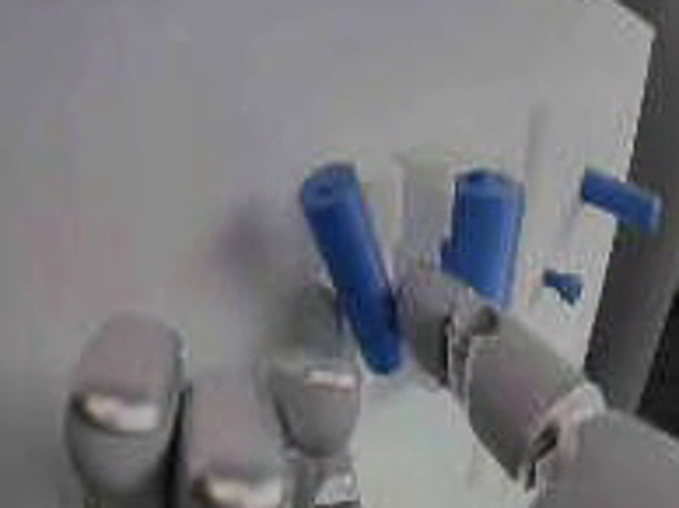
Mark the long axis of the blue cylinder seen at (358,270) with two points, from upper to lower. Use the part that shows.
(321,169) and (394,370)
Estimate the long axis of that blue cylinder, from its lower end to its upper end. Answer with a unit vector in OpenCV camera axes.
(-0.35, -0.72, -0.61)
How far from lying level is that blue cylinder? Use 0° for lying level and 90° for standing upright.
1°
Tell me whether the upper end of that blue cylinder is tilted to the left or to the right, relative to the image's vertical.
Left
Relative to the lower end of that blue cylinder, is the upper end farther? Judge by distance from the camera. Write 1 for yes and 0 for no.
0
